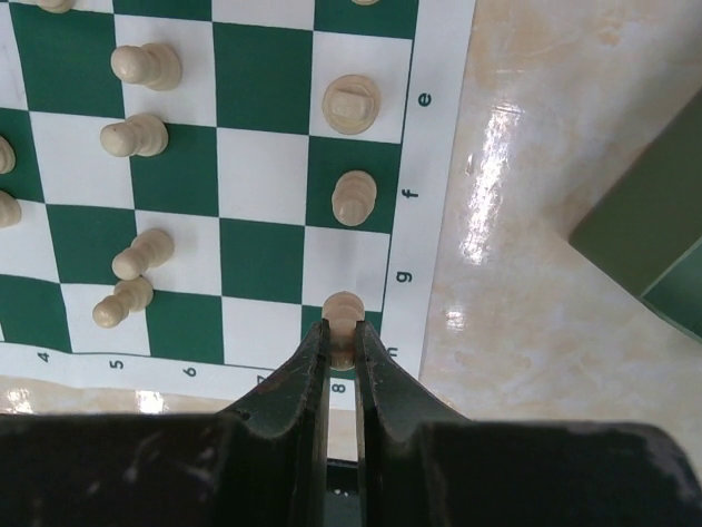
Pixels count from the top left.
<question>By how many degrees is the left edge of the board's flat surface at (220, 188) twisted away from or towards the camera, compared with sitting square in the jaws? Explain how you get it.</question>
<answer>Normal (right, down, forward): x=-0.05, y=0.35, z=-0.93
Line between the fingertips: x=1.00, y=0.01, z=0.00
Result: Away by 3 degrees.</answer>
